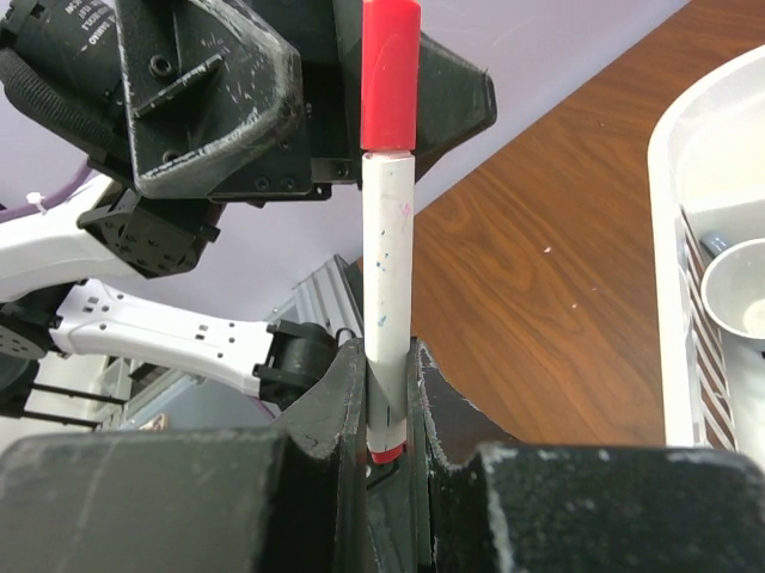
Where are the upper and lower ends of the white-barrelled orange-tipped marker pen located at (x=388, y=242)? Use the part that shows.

(x=389, y=0) and (x=387, y=462)

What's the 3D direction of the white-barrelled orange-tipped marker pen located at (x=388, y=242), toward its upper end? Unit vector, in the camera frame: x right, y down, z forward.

[0.00, -0.93, -0.38]

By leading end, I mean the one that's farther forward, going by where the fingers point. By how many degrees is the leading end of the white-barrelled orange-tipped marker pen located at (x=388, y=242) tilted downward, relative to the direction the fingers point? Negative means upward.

-63

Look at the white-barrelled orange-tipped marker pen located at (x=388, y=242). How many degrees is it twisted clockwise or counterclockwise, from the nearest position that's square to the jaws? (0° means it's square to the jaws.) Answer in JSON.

{"direction": "CW", "degrees": 1}

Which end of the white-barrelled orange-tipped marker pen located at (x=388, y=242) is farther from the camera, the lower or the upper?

Lower

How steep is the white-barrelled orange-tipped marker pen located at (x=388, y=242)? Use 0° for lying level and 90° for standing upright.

49 degrees

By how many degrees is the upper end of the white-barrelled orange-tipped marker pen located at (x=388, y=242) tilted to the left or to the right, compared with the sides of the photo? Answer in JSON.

{"direction": "none", "degrees": 0}

